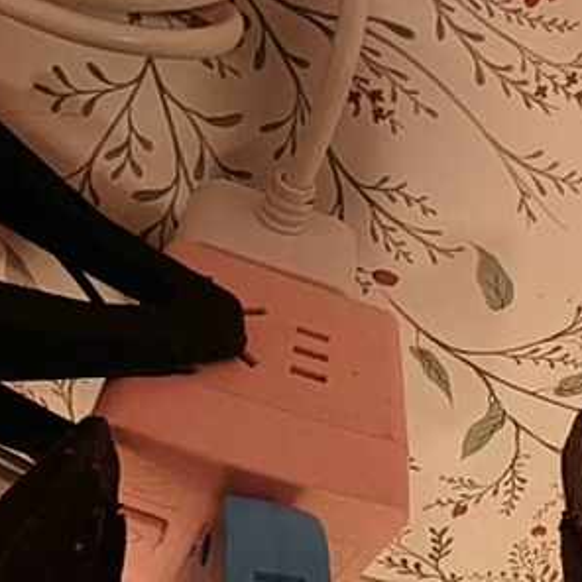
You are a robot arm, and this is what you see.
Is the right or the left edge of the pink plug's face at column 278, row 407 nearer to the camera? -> the left edge
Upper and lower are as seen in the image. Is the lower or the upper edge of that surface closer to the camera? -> the lower edge
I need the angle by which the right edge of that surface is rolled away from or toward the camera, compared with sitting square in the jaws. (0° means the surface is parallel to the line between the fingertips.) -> away from the camera by 23°
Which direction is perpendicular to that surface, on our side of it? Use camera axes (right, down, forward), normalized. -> (0.35, -0.73, -0.59)
